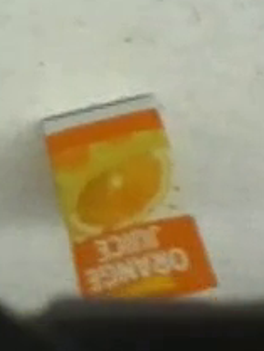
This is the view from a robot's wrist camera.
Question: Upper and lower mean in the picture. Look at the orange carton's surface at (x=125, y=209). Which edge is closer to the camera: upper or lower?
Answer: Lower

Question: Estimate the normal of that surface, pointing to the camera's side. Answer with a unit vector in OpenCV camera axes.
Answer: [-0.14, -0.58, -0.80]

